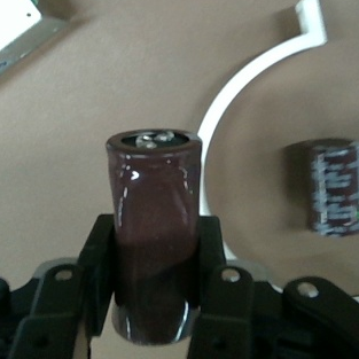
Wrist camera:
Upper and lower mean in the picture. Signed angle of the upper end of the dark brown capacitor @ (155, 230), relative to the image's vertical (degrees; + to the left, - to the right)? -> -1
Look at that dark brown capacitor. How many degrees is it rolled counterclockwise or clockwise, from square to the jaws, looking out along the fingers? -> 2° clockwise
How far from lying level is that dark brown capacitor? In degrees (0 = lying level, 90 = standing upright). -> 2°
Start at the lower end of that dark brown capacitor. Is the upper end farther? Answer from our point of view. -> no
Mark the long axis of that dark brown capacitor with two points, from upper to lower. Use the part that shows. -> (157, 129) and (154, 344)
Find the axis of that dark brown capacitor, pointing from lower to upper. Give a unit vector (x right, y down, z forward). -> x=0.02, y=-0.95, z=-0.32
